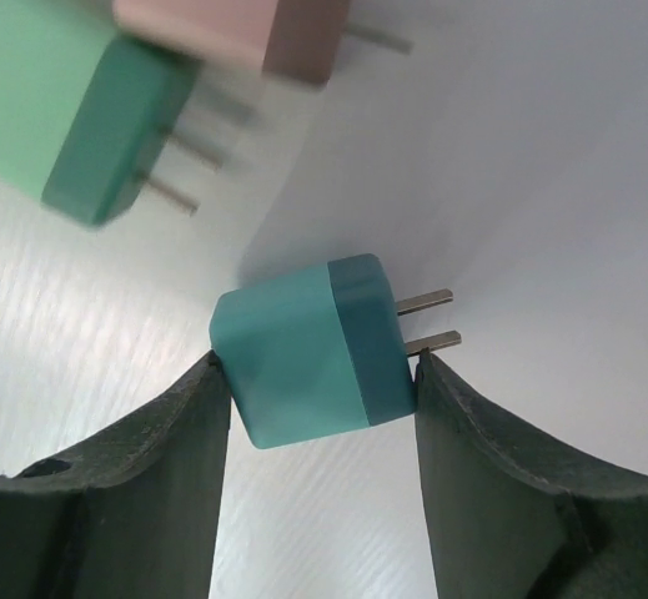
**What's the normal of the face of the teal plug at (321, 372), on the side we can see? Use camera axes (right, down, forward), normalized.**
x=-0.03, y=0.32, z=-0.95

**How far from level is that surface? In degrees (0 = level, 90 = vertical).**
5°

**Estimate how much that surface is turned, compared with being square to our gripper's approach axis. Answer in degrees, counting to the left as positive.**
1

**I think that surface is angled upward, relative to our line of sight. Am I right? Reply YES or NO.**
NO

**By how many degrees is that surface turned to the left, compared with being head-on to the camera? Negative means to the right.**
2

